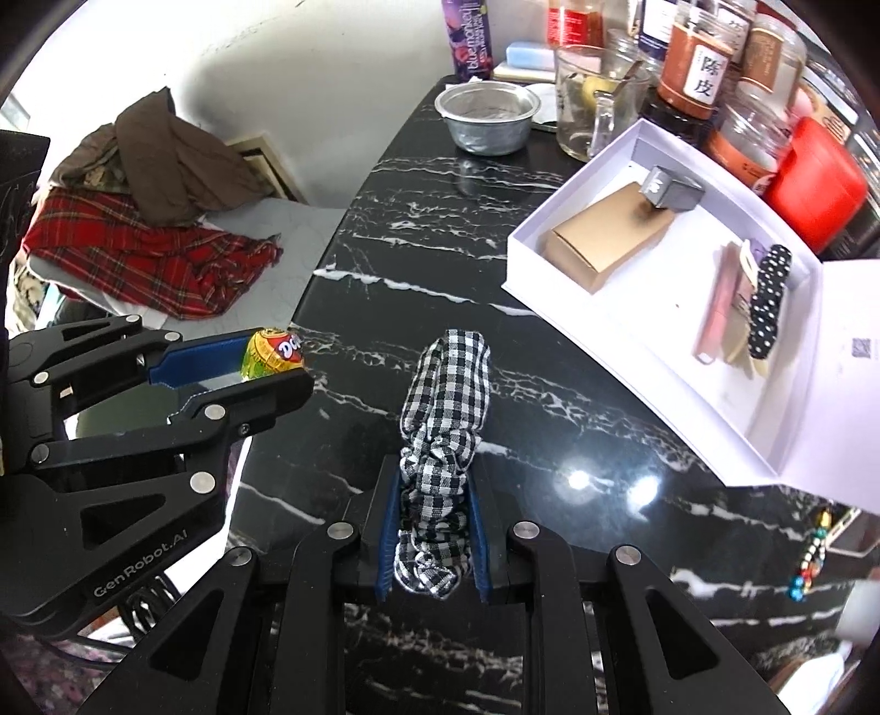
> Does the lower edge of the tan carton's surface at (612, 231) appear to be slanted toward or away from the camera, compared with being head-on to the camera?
toward
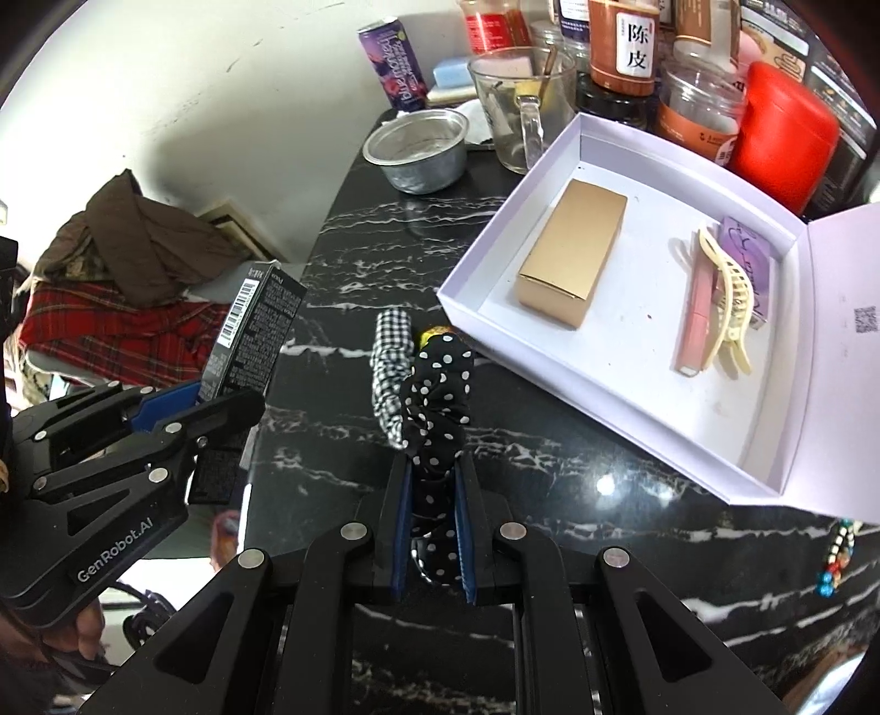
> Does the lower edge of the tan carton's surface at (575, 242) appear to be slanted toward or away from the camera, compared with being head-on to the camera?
toward
